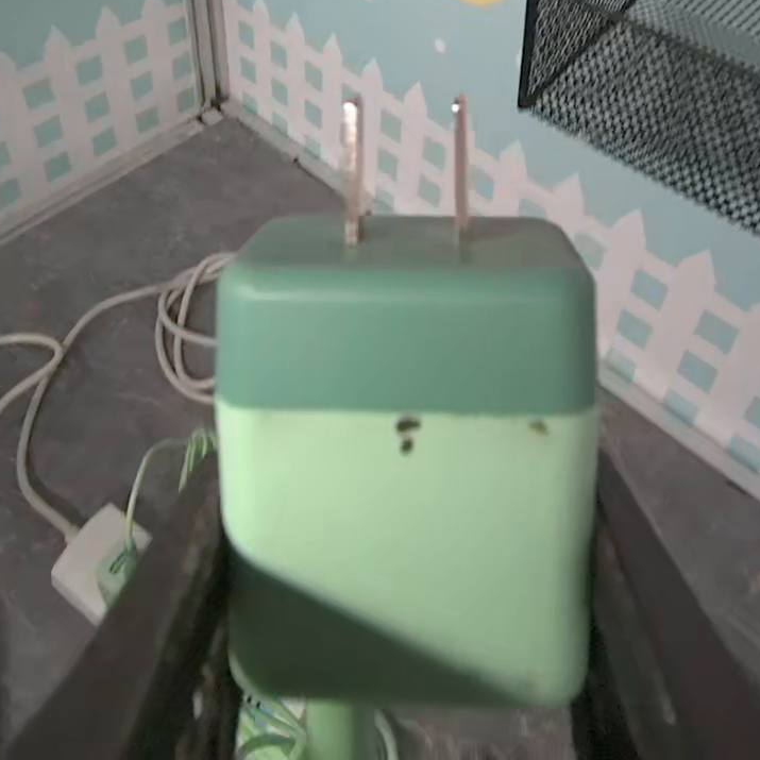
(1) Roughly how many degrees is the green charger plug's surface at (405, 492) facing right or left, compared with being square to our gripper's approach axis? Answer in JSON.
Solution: {"direction": "left", "degrees": 5}
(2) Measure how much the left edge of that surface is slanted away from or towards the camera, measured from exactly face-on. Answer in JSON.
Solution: {"direction": "away", "degrees": 4}
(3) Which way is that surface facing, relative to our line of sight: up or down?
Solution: down
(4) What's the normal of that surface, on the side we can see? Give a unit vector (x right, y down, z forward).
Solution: [-0.10, 0.40, -0.91]
